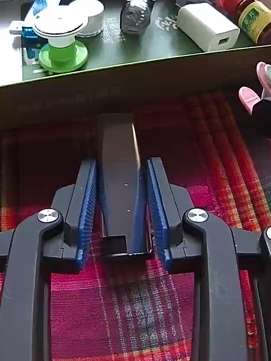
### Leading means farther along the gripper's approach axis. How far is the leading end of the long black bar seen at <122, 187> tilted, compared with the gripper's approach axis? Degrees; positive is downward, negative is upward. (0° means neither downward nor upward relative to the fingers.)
-31

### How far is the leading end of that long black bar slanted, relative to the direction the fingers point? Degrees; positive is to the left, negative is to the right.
5

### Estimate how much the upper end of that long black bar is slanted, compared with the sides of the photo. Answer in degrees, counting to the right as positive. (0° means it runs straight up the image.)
-6

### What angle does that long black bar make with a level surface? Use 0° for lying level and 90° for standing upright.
6 degrees

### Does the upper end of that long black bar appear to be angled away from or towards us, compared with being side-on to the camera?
away from us

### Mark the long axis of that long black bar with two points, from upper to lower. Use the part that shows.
<115, 113> and <130, 260>

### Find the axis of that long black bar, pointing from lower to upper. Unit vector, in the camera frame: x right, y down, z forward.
x=-0.12, y=-0.90, z=0.42

